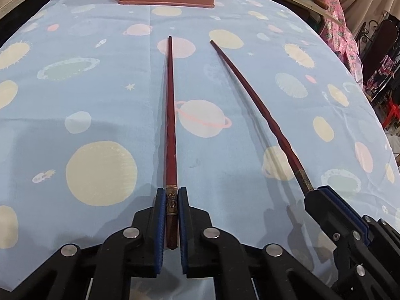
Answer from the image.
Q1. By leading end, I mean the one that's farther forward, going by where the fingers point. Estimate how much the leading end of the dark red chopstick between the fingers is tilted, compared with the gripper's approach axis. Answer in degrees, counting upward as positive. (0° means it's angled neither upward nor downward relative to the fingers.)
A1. 39

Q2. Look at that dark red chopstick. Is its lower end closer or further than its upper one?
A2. closer

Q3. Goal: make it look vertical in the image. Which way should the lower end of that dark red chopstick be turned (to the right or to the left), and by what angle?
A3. turn it 1° to the left

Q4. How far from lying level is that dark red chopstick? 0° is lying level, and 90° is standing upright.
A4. 4°

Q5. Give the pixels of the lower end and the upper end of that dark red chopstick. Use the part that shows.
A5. (x=171, y=249) and (x=169, y=36)

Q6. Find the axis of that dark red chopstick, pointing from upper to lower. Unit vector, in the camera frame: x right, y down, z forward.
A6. [0.09, 0.84, -0.54]

